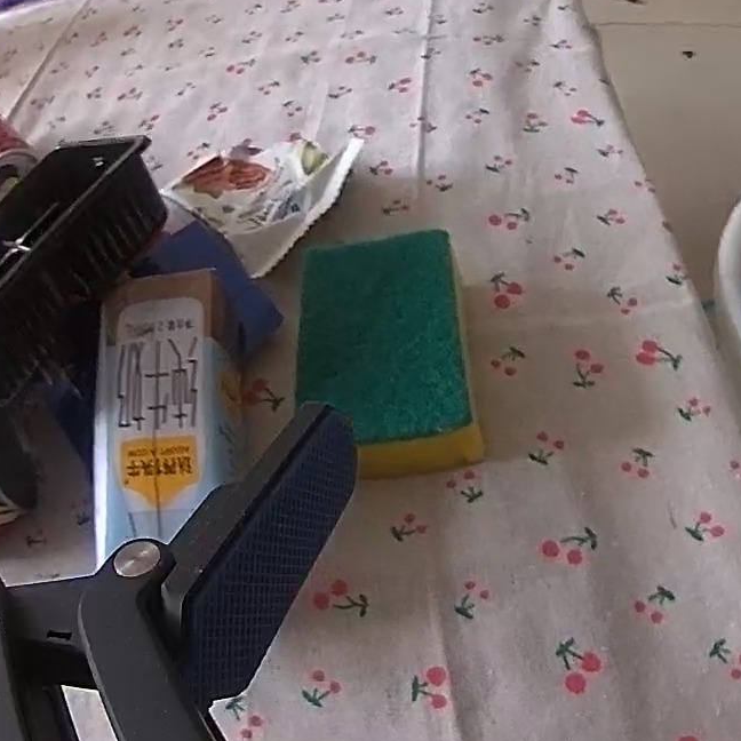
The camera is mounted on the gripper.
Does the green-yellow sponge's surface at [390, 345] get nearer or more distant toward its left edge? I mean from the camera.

more distant

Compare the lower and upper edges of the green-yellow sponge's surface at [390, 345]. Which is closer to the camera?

lower

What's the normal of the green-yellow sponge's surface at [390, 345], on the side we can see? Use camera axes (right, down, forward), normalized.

[-0.23, -0.53, -0.82]

